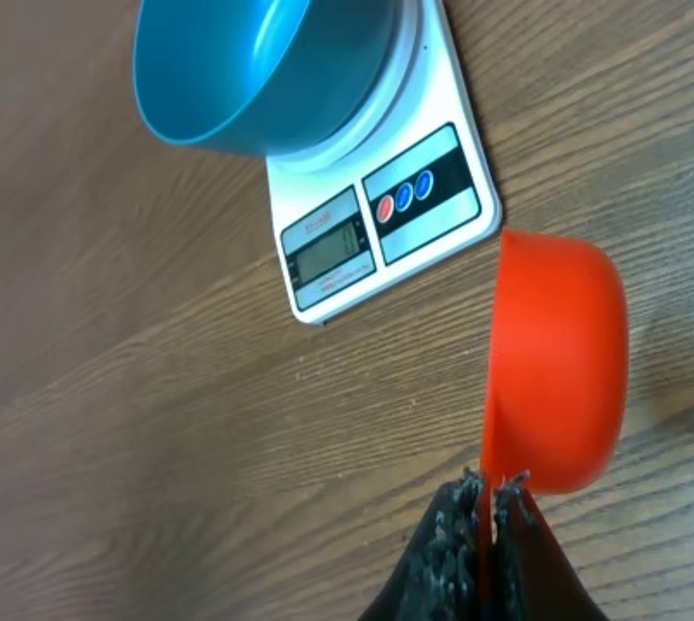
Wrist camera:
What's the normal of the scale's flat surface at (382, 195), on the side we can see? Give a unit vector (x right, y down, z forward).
(-0.70, -0.05, -0.72)
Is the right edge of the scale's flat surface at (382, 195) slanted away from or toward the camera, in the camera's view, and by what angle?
toward by 42 degrees
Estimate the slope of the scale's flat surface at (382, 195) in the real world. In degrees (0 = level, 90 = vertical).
6 degrees
